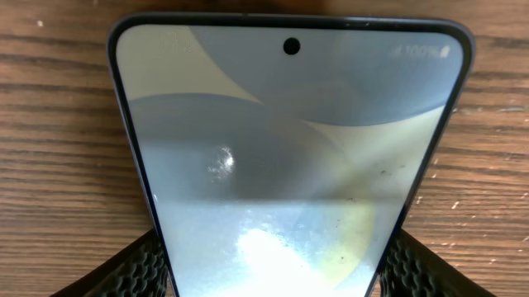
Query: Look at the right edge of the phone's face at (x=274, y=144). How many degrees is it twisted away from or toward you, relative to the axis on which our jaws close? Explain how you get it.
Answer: Normal (right, down, forward): x=-0.01, y=0.53, z=-0.85
Line between the fingertips: x=1.00, y=0.01, z=0.00
Result: 0°
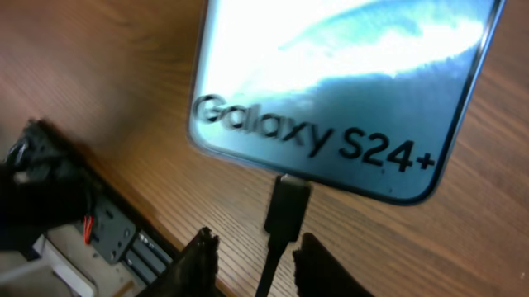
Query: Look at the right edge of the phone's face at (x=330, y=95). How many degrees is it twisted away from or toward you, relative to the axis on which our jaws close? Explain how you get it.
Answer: Normal (right, down, forward): x=-0.23, y=0.18, z=-0.96
Line between the fingertips: x=1.00, y=0.01, z=0.00
Result: 13° toward
